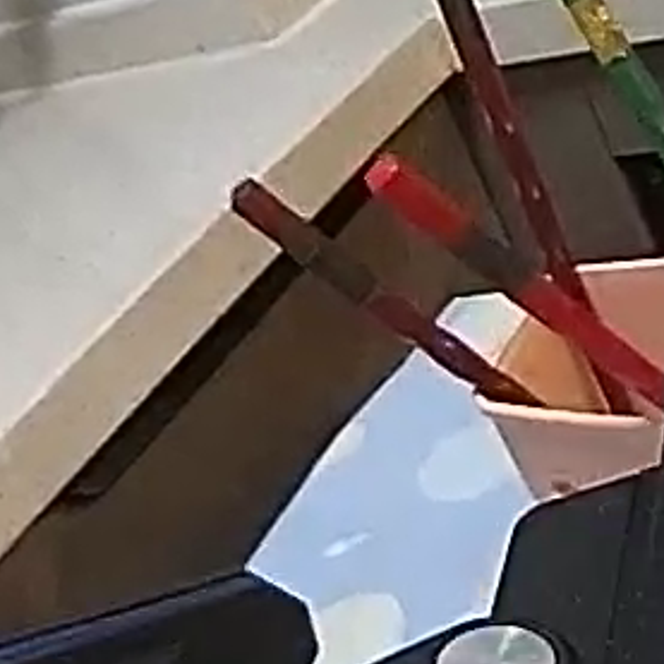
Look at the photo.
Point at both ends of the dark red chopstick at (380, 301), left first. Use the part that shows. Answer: (234, 188) and (530, 411)
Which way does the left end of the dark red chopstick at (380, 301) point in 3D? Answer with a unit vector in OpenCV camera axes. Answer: [-0.76, -0.55, -0.36]
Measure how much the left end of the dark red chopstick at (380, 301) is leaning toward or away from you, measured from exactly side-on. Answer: 22° toward me.
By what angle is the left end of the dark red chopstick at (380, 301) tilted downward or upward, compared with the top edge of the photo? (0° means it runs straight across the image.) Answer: 37° upward.
